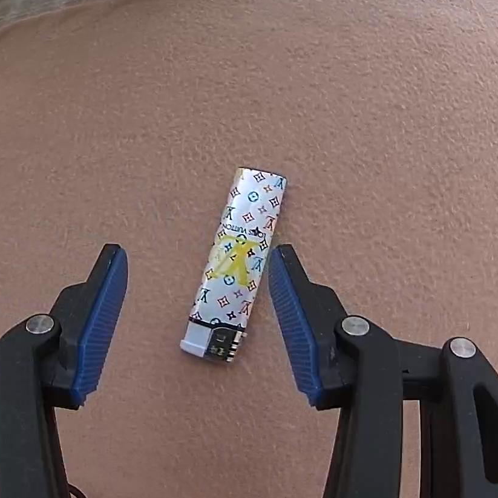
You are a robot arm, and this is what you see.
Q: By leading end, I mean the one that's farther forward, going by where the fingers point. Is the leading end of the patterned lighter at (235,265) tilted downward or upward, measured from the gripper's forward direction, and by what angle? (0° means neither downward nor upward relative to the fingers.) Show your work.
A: Ends: upper (260,169); lower (207,359)
Axis, lower to upper (right, down, forward): [0.25, -0.96, 0.11]
Fingers: [-0.13, -0.48, 0.87]
Result: upward by 57°
